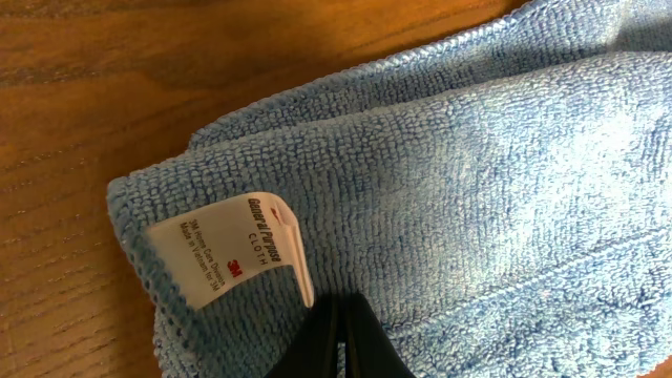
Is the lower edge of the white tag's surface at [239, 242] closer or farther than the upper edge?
Farther
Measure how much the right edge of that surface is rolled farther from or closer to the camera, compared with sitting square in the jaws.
11 degrees farther from the camera
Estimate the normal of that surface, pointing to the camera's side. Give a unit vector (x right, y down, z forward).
x=0.18, y=0.30, z=-0.94
